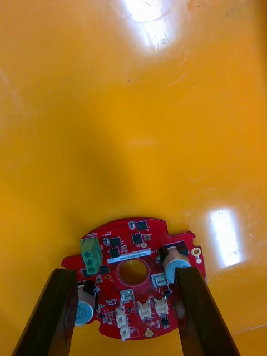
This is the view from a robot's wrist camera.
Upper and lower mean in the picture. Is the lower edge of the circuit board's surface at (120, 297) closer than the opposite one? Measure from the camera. No.
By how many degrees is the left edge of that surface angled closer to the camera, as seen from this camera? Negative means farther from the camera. 1
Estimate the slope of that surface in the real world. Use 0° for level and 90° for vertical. 7 degrees.
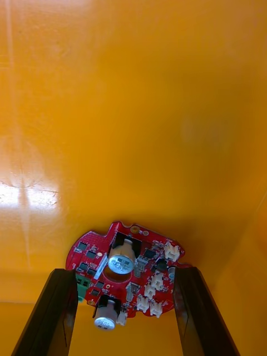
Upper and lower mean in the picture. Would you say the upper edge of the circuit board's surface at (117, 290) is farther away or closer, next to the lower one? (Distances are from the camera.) Closer.
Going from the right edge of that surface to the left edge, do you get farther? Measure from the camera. Yes.
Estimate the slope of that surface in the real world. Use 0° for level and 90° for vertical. 9 degrees.
